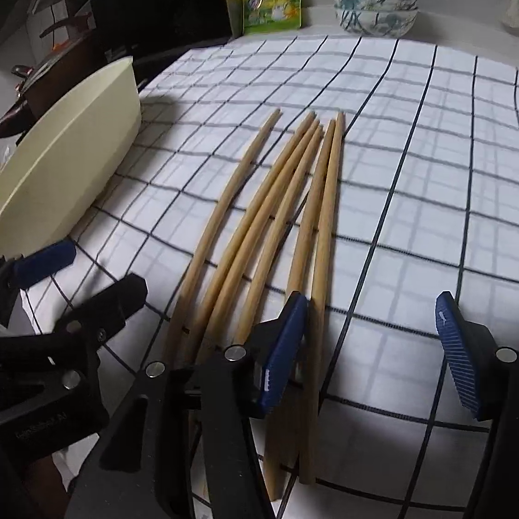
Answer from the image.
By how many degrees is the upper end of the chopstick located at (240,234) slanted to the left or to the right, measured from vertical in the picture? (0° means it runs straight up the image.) 27° right
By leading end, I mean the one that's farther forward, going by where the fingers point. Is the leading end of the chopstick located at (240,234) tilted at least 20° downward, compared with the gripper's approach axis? no
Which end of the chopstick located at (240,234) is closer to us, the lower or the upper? lower
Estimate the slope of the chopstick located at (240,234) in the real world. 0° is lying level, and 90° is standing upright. 0°
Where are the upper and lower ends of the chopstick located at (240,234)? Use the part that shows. (313,112) and (185,363)
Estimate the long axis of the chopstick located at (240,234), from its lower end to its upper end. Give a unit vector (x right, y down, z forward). x=0.39, y=-0.85, z=0.35
